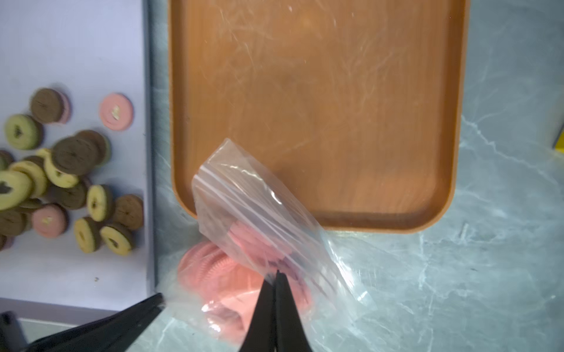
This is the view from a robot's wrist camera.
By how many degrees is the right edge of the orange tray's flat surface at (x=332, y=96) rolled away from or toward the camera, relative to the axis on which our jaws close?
Toward by 6°.

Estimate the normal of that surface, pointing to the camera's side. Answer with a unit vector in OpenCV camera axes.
[-0.08, 0.10, -0.99]

